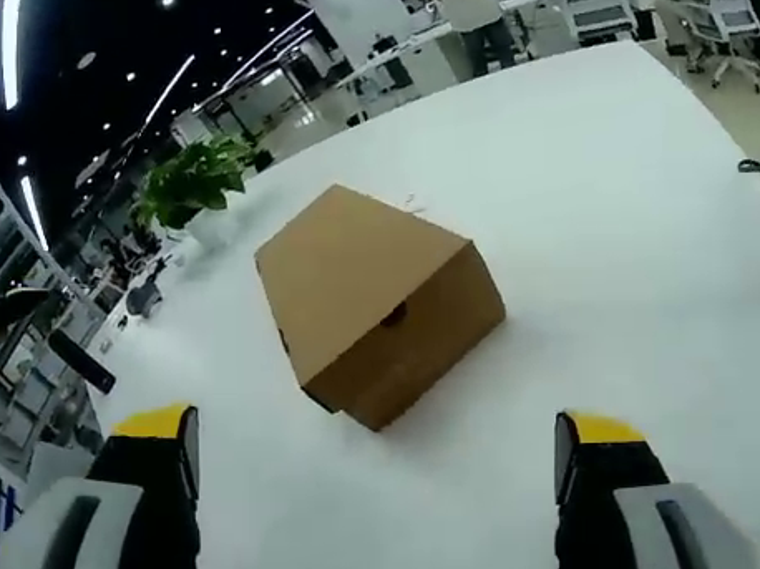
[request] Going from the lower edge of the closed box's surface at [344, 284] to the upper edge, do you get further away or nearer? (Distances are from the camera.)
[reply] Further away
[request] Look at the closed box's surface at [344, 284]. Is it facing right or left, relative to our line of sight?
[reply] Left
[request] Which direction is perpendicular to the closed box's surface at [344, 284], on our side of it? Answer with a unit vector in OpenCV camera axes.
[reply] (-0.50, -0.66, -0.57)
